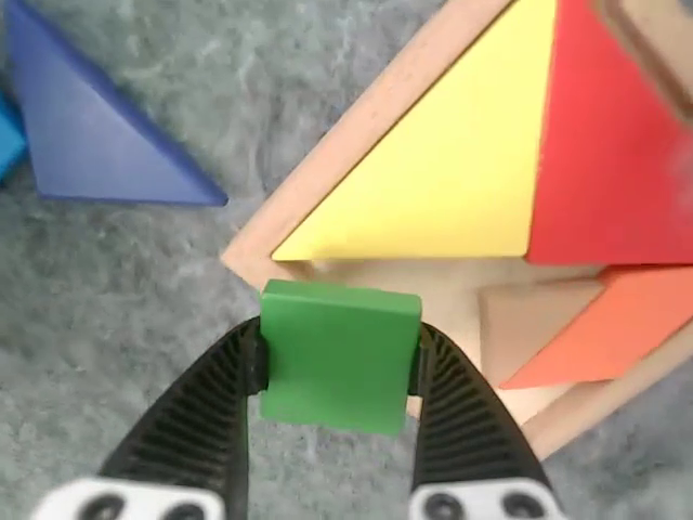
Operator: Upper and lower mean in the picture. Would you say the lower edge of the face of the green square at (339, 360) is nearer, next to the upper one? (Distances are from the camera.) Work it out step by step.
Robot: Normal (right, down, forward): x=-0.11, y=0.37, z=-0.92
Result: No
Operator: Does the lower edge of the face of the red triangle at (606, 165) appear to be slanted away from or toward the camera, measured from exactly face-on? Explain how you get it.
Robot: Normal (right, down, forward): x=-0.02, y=0.36, z=-0.93
Result: Away
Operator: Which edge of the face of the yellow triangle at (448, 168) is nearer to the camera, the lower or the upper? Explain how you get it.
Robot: Normal (right, down, forward): x=-0.01, y=0.35, z=-0.94
Result: Upper
